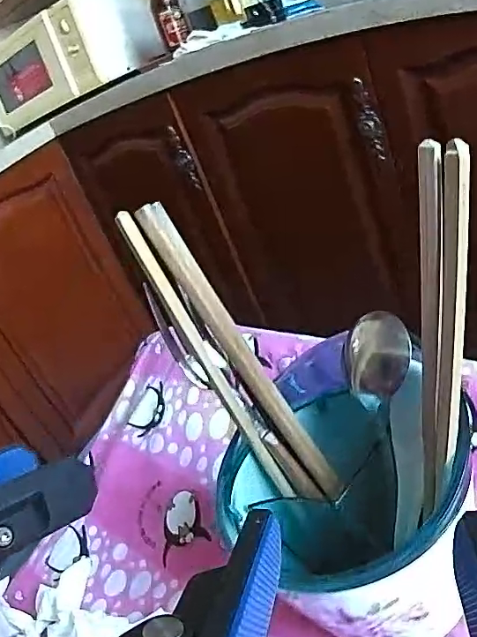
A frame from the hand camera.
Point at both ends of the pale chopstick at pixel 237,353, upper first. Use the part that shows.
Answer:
145,205 and 335,498
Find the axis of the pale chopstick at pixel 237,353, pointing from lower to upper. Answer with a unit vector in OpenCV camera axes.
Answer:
[-0.53, -0.83, -0.17]
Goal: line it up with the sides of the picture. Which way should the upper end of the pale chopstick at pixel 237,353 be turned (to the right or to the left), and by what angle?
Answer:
Turn it 33° right.
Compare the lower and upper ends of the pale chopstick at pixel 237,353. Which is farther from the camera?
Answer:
Lower.
